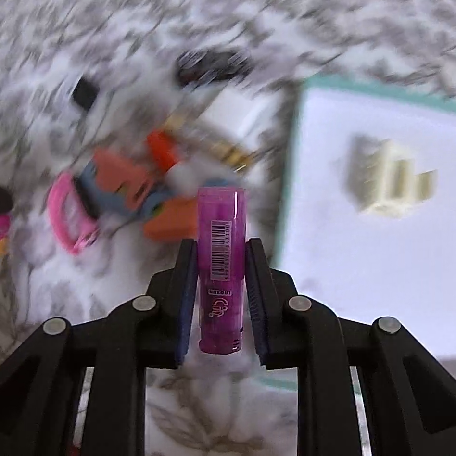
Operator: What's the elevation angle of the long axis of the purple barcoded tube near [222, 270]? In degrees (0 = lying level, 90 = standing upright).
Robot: 24 degrees
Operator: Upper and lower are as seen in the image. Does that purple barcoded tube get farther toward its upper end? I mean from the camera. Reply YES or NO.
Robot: NO
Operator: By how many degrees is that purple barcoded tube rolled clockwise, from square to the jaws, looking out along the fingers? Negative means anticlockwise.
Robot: 1
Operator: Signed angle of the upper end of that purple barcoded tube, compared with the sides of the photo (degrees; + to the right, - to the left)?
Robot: 2
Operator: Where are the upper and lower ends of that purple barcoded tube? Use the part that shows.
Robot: [224, 186] and [219, 354]
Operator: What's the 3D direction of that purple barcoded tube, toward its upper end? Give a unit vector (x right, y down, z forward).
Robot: (0.03, -0.97, -0.23)
